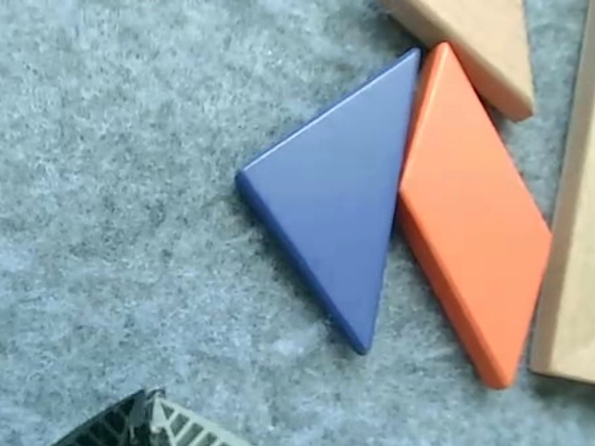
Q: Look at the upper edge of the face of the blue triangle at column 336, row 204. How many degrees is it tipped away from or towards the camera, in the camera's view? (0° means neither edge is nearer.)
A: 11° away
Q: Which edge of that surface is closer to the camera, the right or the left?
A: left
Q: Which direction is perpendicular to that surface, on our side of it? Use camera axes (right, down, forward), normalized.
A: x=0.24, y=-0.16, z=-0.96
